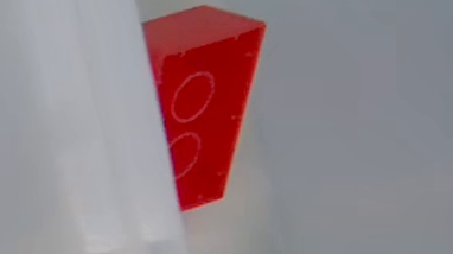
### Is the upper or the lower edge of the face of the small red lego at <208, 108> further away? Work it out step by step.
Normal (right, down, forward): [0.63, 0.36, -0.69]
Result: Lower

